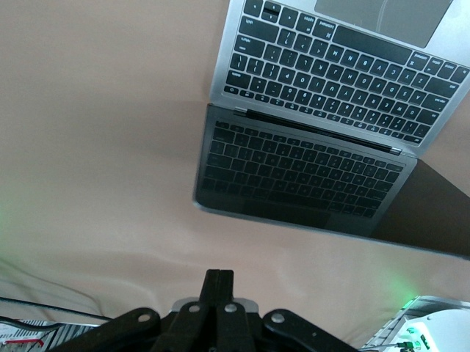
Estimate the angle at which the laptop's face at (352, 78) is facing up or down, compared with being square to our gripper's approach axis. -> 29° down.
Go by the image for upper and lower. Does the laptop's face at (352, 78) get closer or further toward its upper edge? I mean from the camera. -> Closer.
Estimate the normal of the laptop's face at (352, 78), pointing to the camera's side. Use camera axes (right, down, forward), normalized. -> (0.04, 0.55, -0.84)
